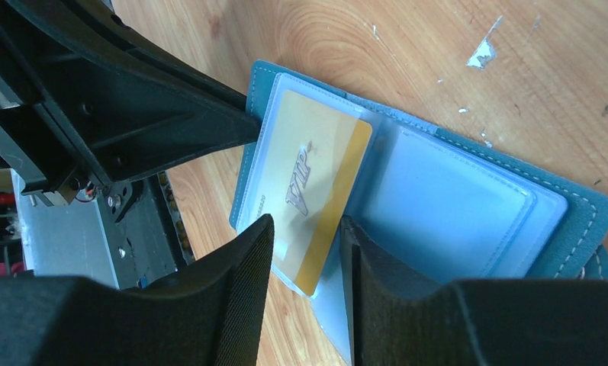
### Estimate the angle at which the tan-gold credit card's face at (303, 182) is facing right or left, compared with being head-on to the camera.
left by 44°

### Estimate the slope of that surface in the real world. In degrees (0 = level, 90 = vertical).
2°

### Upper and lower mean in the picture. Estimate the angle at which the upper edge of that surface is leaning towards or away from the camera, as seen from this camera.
towards by 4°

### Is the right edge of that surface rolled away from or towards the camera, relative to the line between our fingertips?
towards

